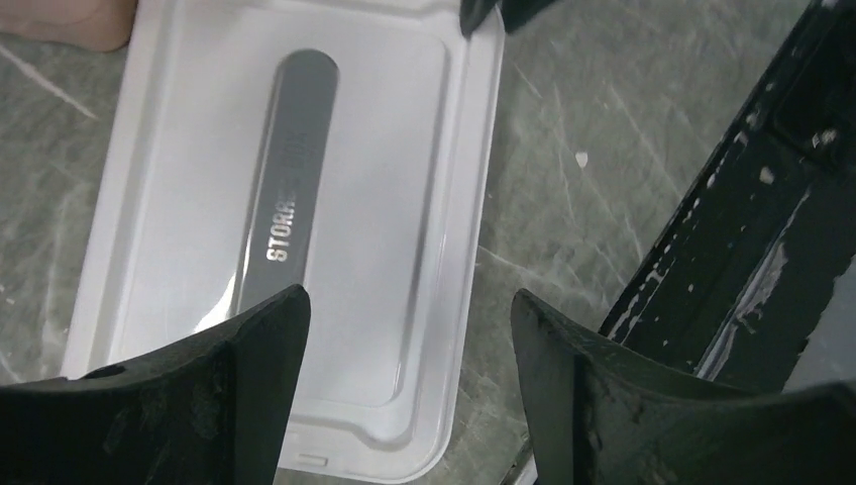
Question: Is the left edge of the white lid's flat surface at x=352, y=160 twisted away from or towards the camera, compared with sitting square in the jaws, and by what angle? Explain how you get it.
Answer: Normal (right, down, forward): [-0.02, -0.01, -1.00]
Line between the fingertips: [1.00, 0.01, 0.00]
Result: Away by 1 degree

